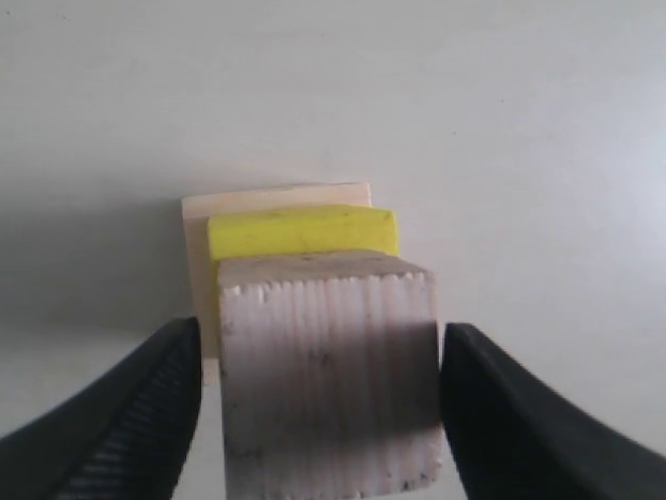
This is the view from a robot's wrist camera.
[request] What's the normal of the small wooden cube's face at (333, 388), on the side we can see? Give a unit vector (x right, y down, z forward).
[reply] x=0.21, y=0.11, z=-0.97
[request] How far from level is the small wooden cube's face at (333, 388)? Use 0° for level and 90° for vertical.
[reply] 2 deg.
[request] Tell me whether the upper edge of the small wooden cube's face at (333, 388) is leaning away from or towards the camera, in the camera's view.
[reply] Towards.
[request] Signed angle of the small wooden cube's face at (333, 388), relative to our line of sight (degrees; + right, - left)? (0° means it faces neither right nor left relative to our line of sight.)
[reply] 13
